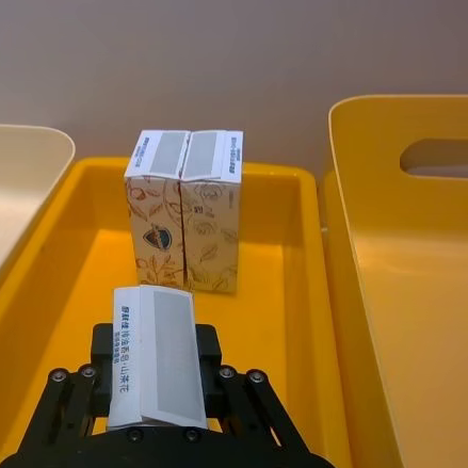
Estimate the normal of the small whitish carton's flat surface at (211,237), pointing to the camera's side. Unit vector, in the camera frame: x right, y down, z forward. (-0.07, 0.67, -0.74)
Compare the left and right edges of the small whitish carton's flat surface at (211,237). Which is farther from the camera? left
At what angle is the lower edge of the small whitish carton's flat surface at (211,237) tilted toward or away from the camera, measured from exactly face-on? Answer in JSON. {"direction": "away", "degrees": 43}
